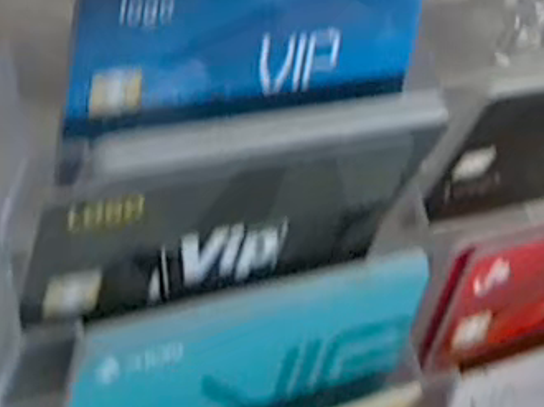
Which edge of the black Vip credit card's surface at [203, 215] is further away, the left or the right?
the right edge
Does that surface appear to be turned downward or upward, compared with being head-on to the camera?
down
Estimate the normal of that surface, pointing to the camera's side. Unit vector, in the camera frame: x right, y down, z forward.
(0.43, 0.70, -0.57)
